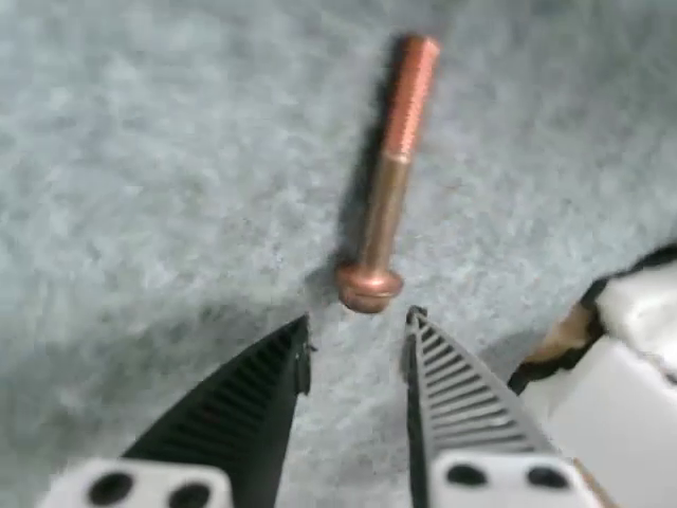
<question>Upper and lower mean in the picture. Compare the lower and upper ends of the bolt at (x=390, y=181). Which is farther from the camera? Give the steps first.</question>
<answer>Ends: upper (x=420, y=35); lower (x=362, y=313)
Axis, lower to upper (right, down, forward): (0.15, -0.90, -0.41)
Result: Lower</answer>
